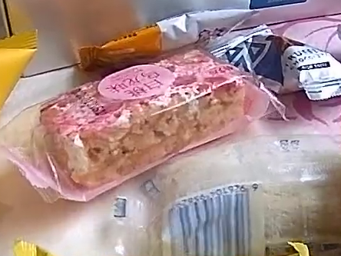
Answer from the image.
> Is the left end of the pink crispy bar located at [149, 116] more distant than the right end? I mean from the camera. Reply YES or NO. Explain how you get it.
Ends: left [37, 163]; right [262, 74]
Axis, right to left (right, down, forward): [-0.87, 0.35, -0.35]
Result: NO
